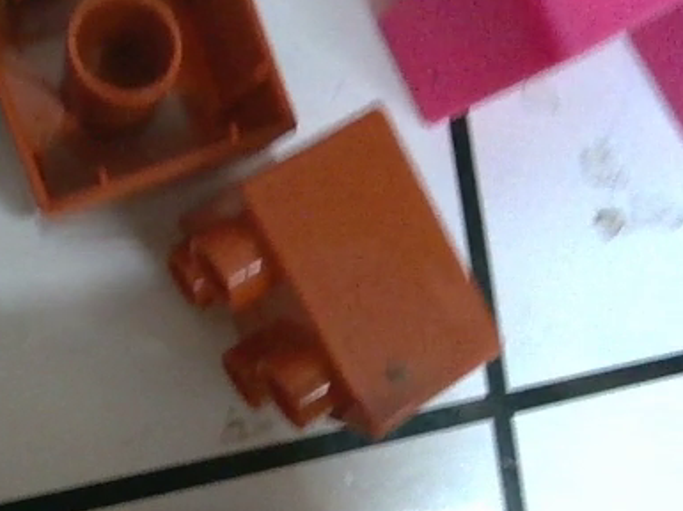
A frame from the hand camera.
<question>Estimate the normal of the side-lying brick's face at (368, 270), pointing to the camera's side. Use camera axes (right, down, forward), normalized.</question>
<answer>[0.43, -0.07, -0.90]</answer>
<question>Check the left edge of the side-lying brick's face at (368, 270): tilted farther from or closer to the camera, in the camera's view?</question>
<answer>closer to the camera</answer>
